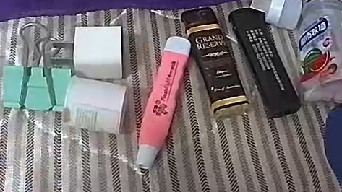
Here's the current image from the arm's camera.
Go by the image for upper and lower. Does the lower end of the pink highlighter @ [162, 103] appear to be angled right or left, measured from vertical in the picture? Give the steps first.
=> Ends: lower [143, 170]; upper [180, 36]
Result: Left
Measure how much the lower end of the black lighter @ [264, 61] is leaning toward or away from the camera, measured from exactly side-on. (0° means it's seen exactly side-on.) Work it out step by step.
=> Ends: lower [286, 117]; upper [241, 6]
Axis, upper to lower (right, down, forward): [0.23, 0.87, -0.42]
Result: Toward by 26°
